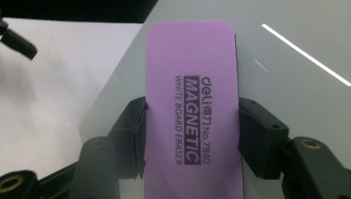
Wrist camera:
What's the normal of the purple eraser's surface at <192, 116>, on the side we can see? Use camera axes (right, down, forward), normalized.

(-0.08, -0.08, -0.99)

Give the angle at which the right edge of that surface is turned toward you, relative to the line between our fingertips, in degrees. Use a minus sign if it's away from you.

5

